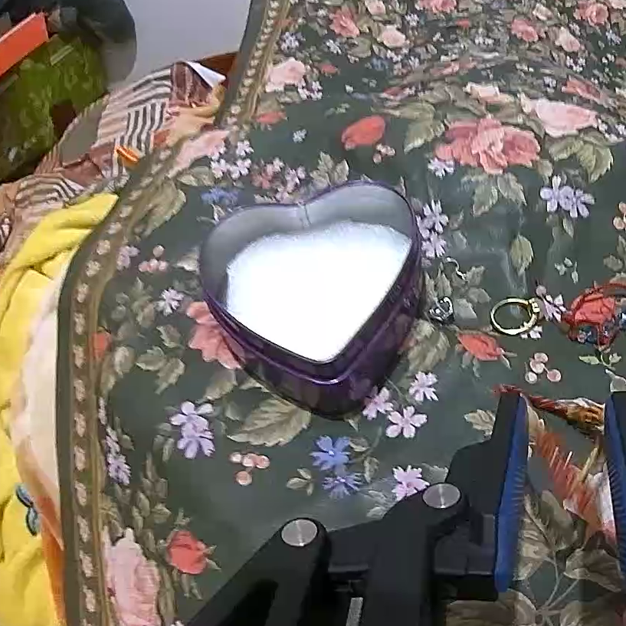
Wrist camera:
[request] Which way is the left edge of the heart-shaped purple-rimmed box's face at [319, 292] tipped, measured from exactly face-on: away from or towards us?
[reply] Away.
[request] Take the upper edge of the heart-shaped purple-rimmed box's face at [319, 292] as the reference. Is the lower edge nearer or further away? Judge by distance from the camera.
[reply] Nearer.
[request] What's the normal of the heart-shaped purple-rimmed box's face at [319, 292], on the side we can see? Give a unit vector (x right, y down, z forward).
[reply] x=-0.28, y=-0.71, z=-0.65
